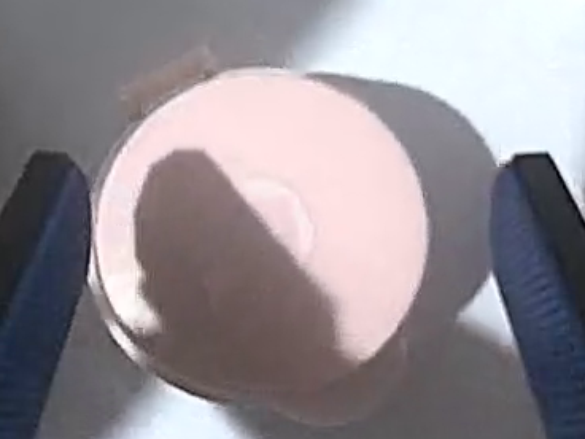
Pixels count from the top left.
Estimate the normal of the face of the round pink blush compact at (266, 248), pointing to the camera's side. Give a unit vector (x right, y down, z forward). [-0.01, -0.19, -0.98]
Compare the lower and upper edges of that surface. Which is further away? the upper edge
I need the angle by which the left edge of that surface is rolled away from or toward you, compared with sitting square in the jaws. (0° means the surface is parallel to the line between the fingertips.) 1 deg away from me
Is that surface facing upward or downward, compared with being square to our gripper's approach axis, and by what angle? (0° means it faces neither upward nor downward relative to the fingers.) 44 deg upward
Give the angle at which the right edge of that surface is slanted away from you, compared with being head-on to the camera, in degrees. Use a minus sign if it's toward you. -2
